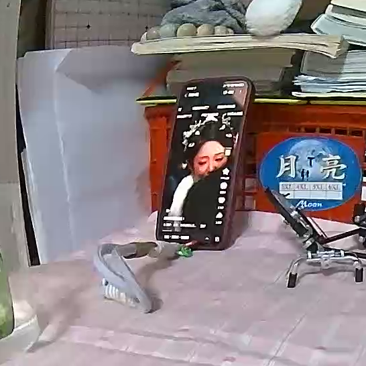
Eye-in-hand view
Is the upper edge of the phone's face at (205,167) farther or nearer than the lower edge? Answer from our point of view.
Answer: farther
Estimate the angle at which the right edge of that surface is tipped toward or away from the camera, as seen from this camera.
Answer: toward by 28°
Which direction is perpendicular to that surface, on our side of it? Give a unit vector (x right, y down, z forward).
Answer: (-0.50, -0.14, -0.85)
